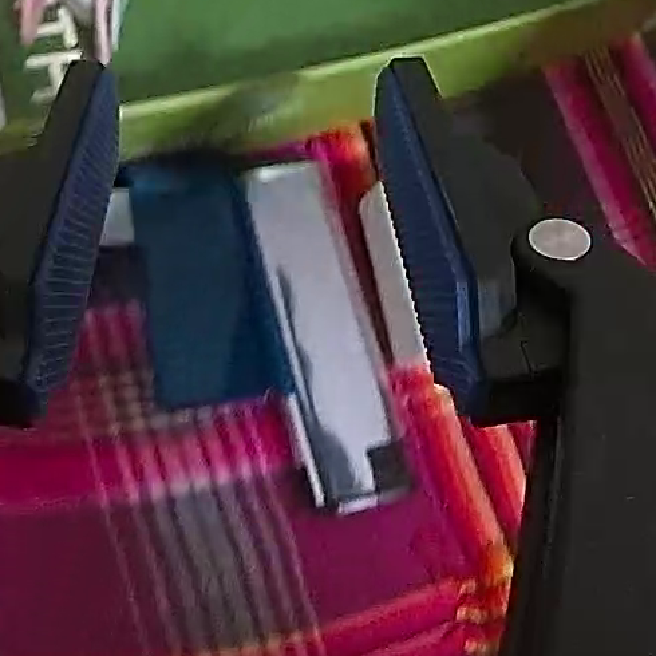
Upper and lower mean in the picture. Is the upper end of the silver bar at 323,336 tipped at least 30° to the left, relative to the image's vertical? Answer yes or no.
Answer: no
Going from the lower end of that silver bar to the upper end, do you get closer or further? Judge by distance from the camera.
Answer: further
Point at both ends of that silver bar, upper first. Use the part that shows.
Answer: 278,161 and 368,509
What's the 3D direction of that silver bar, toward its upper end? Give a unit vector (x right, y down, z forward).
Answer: x=-0.25, y=-0.96, z=0.15
